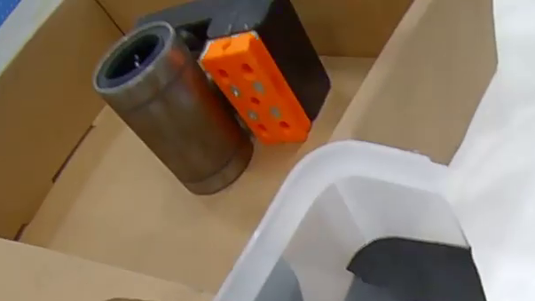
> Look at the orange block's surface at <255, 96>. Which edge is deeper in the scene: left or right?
the left edge
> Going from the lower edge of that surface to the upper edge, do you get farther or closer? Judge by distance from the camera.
closer
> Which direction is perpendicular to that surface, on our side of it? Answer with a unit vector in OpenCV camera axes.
[-0.28, 0.70, -0.66]
